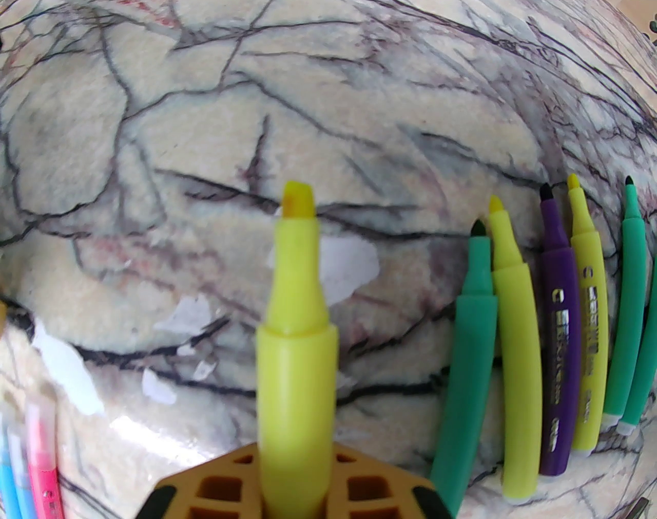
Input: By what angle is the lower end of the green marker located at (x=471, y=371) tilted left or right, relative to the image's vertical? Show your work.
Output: Ends: lower (x=438, y=515); upper (x=478, y=220)
Result: 8 deg left.
